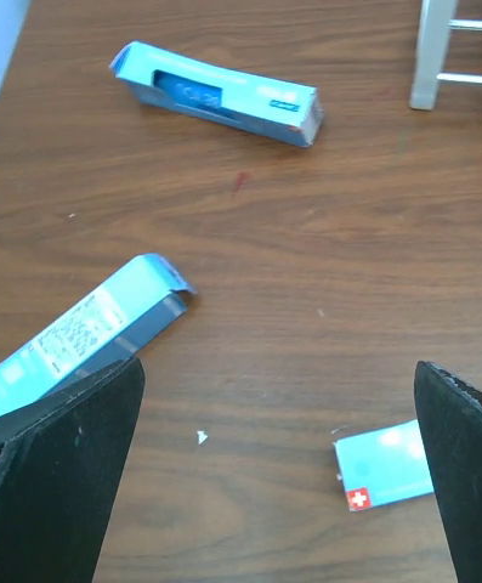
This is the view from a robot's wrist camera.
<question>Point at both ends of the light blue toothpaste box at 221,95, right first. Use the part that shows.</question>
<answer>321,123 and 110,64</answer>
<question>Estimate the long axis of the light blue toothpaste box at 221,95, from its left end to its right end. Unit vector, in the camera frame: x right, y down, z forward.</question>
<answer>x=0.86, y=0.35, z=-0.37</answer>
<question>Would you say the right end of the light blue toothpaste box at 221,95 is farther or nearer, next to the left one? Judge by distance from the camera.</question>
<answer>nearer</answer>
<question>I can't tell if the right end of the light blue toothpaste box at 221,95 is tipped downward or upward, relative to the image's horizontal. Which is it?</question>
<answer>downward</answer>
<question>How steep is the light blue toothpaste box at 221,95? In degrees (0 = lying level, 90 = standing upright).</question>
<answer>1 deg</answer>
